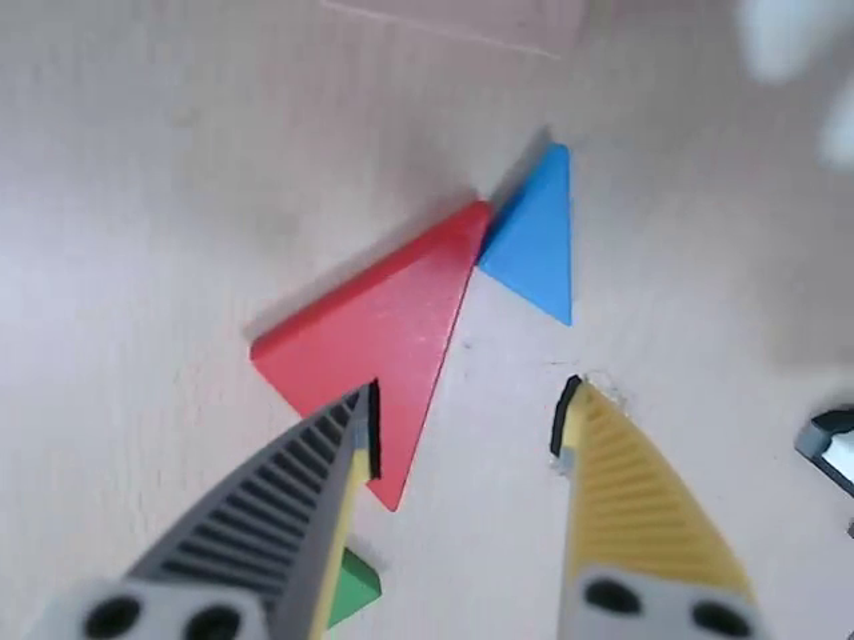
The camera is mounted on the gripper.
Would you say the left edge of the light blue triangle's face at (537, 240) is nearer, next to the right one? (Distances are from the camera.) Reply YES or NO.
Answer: YES
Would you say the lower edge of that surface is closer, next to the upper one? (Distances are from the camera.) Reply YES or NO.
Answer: NO
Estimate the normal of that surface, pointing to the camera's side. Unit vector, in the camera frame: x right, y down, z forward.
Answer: x=0.19, y=0.47, z=-0.86
